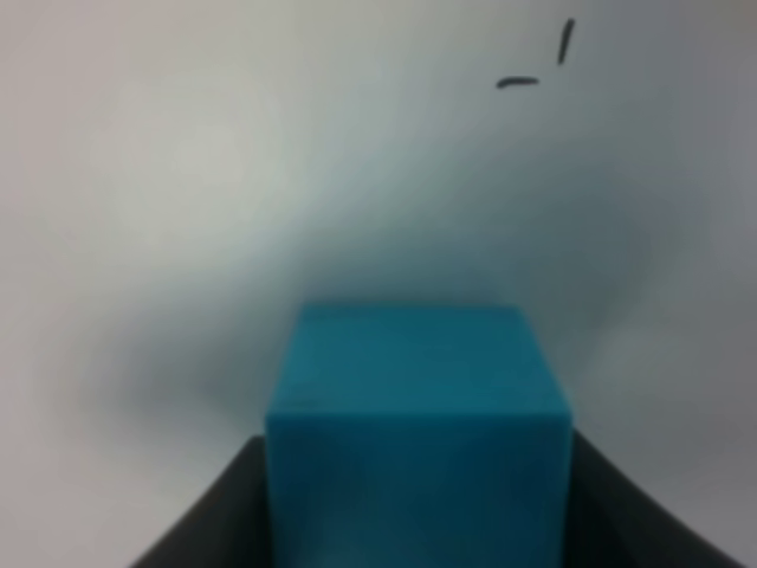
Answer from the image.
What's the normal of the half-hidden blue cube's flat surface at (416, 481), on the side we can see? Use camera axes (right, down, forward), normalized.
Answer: (0.06, 0.23, -0.97)
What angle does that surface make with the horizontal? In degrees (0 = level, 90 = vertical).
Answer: 4 deg
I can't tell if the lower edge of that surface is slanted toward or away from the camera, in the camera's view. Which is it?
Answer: away
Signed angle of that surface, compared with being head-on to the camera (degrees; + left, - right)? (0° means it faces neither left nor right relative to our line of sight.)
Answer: -7
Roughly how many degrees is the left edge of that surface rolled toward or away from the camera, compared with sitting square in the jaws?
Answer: 2 deg toward
